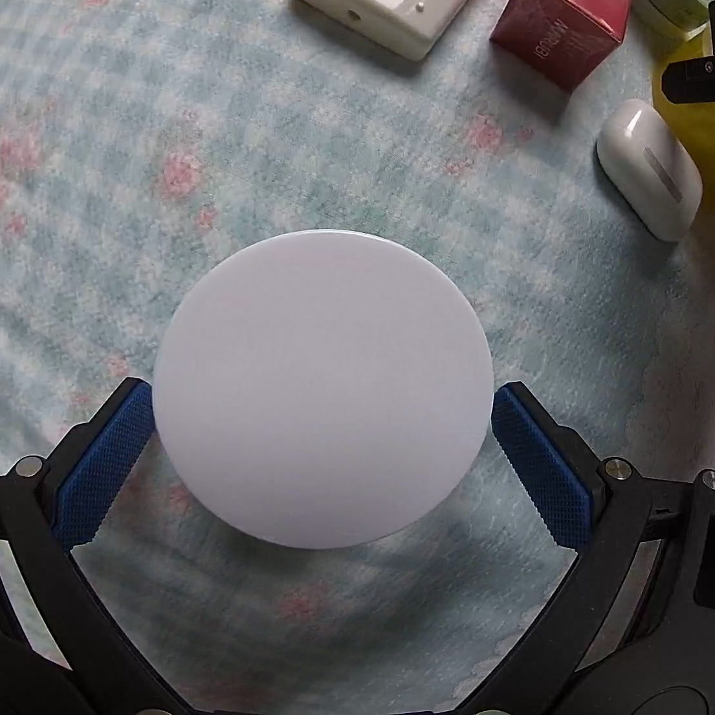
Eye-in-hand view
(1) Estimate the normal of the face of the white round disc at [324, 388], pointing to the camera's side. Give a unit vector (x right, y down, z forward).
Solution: [0.11, 0.14, -0.98]
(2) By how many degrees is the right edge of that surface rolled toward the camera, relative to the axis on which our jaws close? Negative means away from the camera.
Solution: -1
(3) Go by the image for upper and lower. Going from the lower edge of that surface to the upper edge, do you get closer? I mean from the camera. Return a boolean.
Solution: True
